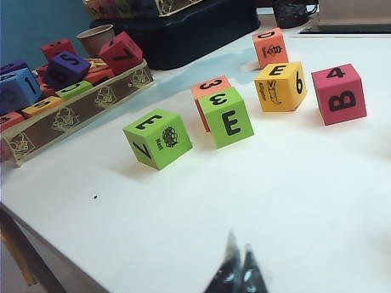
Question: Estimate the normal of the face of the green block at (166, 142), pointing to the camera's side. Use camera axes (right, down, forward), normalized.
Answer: [0.61, 0.19, -0.77]

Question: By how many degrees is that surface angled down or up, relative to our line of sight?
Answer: 13° down.

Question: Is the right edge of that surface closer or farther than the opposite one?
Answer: Farther.

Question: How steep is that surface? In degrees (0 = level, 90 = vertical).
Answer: 89°.

